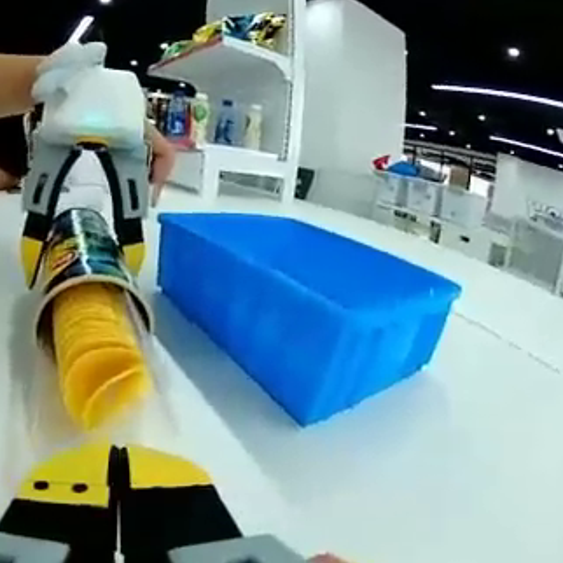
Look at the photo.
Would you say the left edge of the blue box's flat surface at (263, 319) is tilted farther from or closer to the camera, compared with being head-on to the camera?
farther from the camera

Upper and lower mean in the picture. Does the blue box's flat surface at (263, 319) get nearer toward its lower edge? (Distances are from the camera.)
no

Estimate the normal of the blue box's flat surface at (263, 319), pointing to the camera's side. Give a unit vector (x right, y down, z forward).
(-0.75, 0.14, -0.65)

